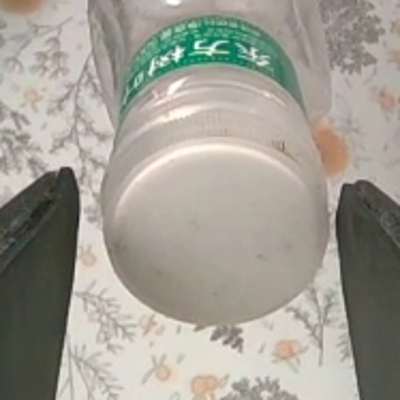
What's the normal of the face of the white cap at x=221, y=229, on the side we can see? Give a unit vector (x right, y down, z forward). [0.06, 0.54, -0.84]
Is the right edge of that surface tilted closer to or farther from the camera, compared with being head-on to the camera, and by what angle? 6° farther
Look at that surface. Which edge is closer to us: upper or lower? upper
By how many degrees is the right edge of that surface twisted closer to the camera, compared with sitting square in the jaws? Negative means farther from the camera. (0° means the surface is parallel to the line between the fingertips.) -5
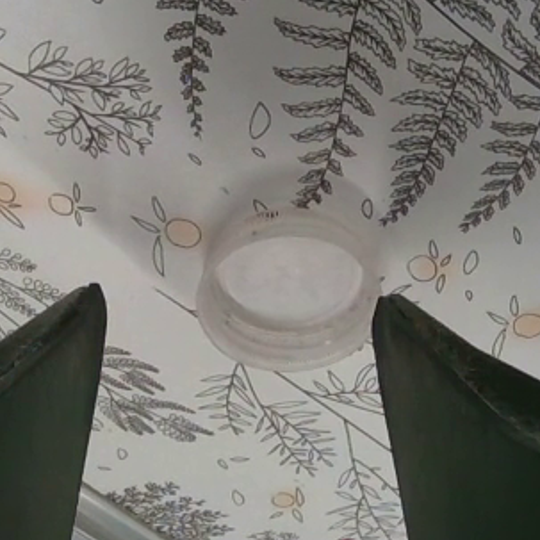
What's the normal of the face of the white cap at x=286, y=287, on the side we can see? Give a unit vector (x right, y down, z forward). [0.00, 0.64, -0.77]
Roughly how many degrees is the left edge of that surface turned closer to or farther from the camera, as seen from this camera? 1° closer
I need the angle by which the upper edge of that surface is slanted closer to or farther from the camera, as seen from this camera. 41° closer
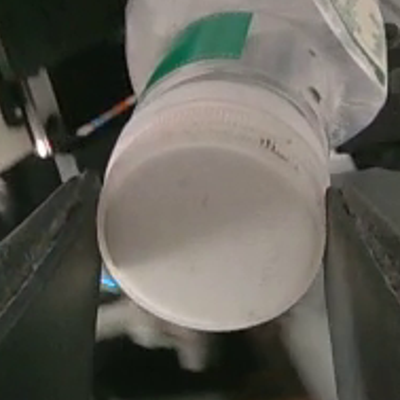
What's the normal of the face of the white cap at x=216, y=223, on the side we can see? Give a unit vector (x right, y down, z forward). [-0.08, 0.50, -0.86]
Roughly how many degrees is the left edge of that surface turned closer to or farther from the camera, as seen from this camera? 4° farther
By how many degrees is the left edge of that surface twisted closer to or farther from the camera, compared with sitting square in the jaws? 2° farther
